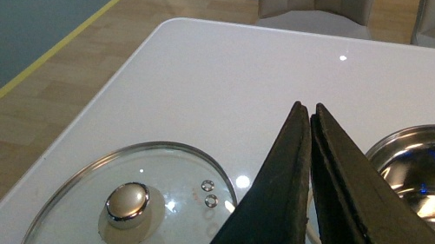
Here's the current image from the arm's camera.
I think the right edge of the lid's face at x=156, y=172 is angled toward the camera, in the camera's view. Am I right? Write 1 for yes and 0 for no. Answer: 1
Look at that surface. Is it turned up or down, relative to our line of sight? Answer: up
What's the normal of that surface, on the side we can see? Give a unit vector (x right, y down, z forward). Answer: (-0.12, -0.71, -0.70)
